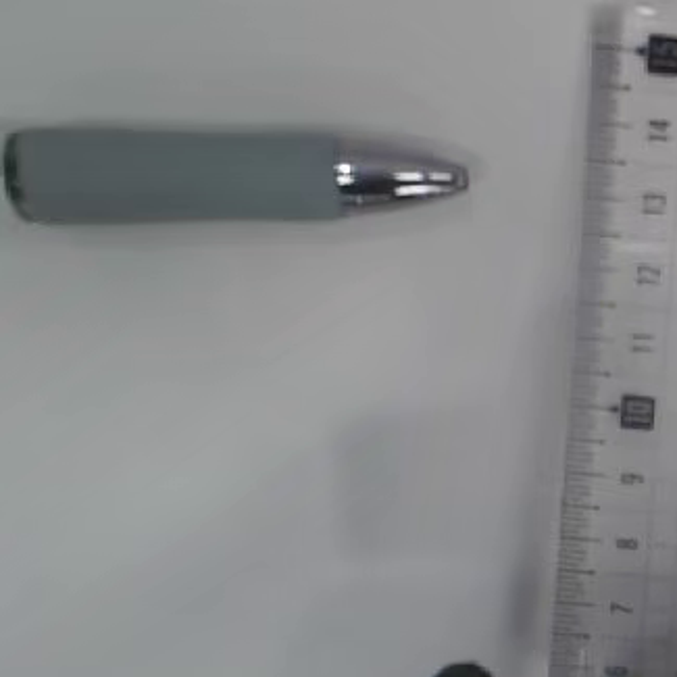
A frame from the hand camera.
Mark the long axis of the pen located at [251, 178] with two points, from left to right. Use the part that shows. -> [3, 179] and [467, 178]
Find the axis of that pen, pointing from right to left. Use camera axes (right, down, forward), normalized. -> (-0.99, 0.05, 0.13)
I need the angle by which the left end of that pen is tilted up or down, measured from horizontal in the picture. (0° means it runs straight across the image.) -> 0°.
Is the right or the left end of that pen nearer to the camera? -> Right.
